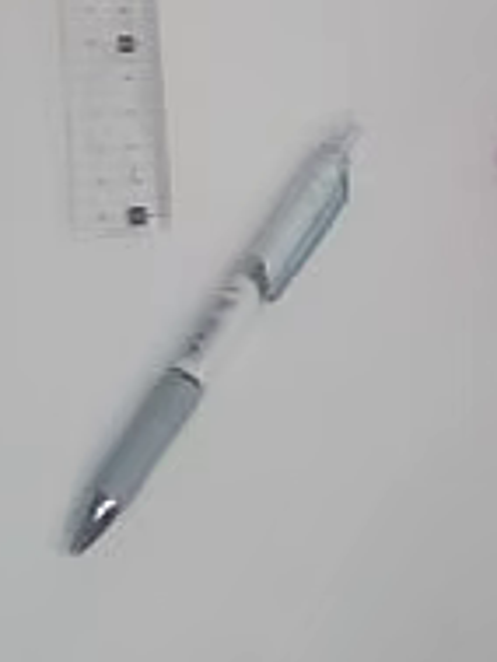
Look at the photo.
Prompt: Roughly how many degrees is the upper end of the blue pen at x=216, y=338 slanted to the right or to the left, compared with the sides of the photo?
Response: Right by 35°

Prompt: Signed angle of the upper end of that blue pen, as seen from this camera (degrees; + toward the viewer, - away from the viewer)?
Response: -20

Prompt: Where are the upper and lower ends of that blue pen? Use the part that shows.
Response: x=360, y=135 and x=67, y=548

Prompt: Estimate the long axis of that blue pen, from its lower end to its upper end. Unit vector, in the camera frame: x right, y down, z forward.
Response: x=0.54, y=-0.77, z=0.34

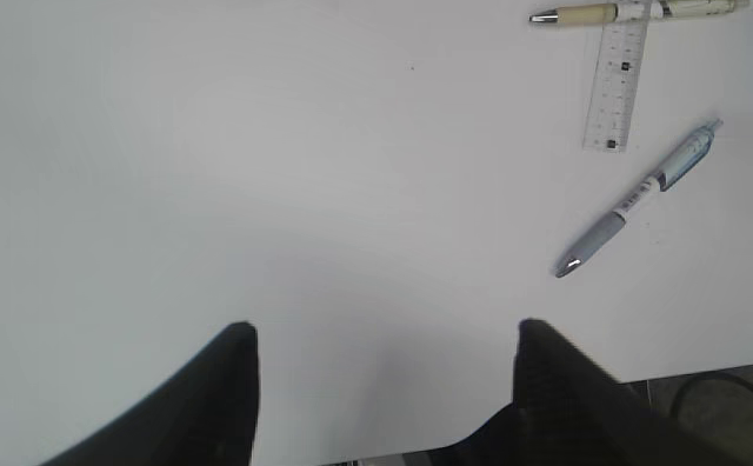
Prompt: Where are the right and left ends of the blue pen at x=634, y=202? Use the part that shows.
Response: x=723, y=122 and x=555, y=274

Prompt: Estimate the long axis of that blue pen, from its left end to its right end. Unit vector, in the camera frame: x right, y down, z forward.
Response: x=0.75, y=-0.66, z=0.05

